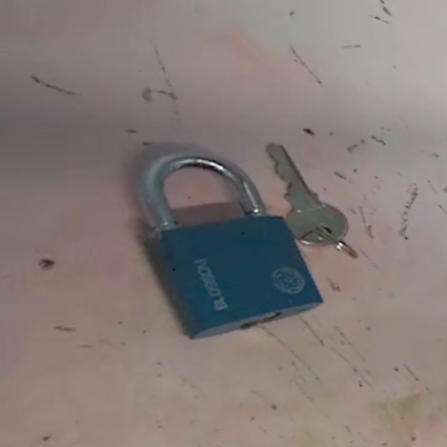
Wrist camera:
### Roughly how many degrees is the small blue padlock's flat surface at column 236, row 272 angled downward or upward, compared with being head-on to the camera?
up by 24°

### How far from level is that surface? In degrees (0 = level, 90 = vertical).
3°

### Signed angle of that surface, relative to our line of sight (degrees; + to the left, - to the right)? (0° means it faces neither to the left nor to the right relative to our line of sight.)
-23

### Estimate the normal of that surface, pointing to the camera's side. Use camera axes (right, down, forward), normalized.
x=0.36, y=-0.41, z=-0.84

